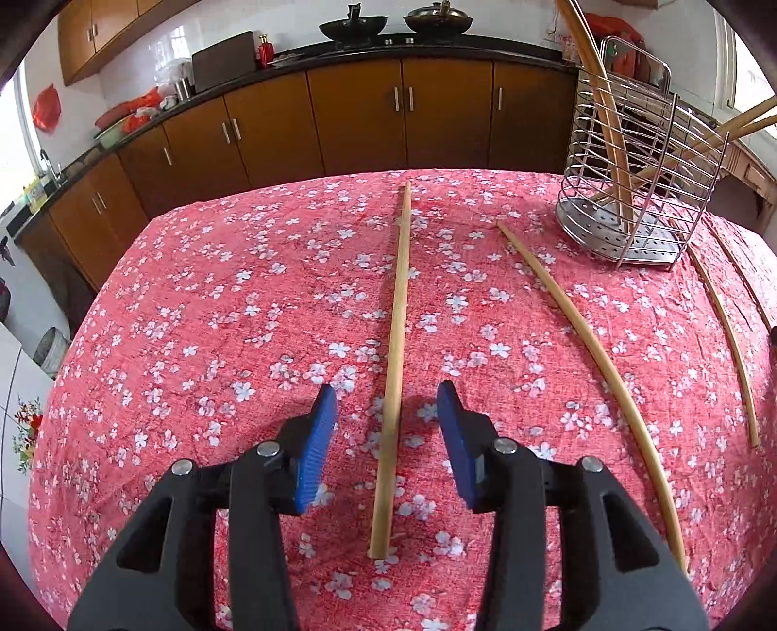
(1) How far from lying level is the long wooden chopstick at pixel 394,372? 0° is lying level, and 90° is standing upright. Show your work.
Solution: Ends: upper 408,181; lower 378,559
Axis, lower to upper (right, down, forward): (0.08, -0.78, 0.62)
Up: (-0.07, -0.62, -0.78)
Result: 0 deg
